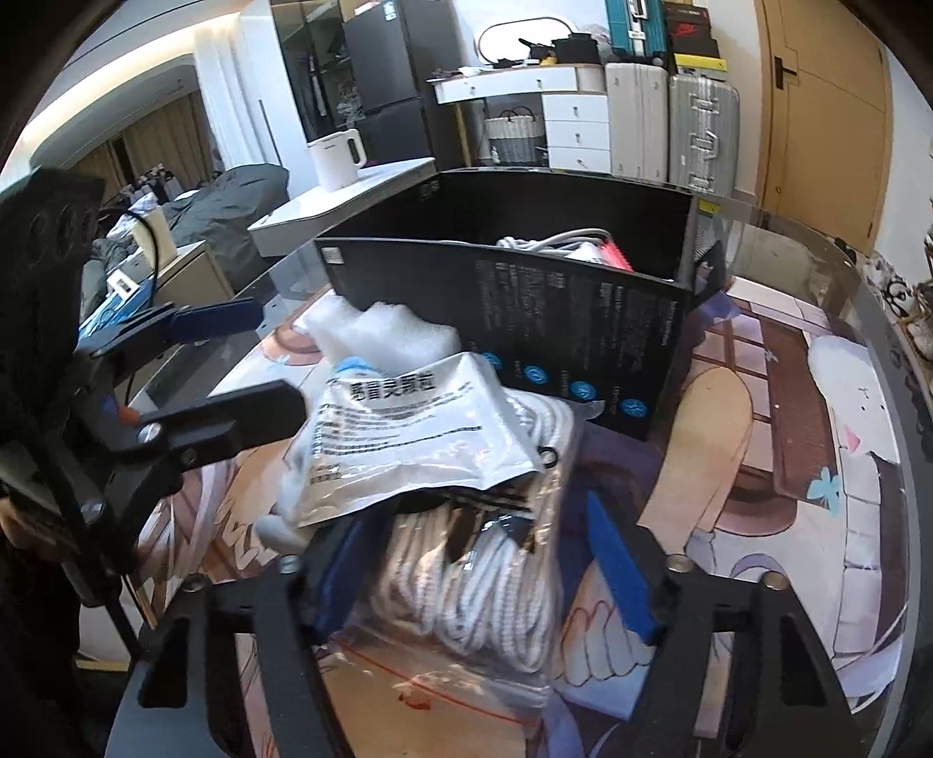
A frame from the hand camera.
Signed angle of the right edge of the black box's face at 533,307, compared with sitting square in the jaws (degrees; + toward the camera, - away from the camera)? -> 31
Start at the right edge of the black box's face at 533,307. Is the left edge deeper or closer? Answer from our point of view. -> Deeper
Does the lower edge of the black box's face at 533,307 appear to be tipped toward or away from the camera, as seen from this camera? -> Away
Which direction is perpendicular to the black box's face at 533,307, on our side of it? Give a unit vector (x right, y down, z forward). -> (-0.54, 0.65, -0.54)
